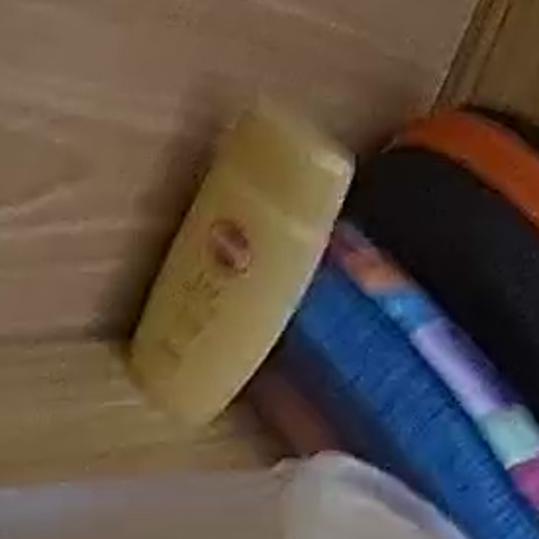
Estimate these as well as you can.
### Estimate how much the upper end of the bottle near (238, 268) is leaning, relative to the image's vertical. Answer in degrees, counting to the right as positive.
26

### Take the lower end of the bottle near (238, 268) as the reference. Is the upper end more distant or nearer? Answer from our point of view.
nearer

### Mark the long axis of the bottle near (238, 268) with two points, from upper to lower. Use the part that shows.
(305, 124) and (163, 409)

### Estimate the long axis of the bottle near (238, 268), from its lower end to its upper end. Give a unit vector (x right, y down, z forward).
[0.48, -0.81, -0.33]

